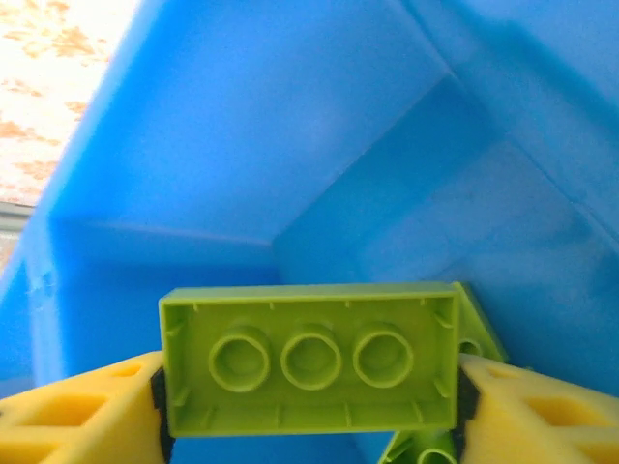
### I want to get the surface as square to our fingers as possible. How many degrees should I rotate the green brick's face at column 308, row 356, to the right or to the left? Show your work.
Normal (right, down, forward): (-0.02, 0.07, -1.00)
Fingers: (0.01, -0.44, 0.90)
Result: 0°

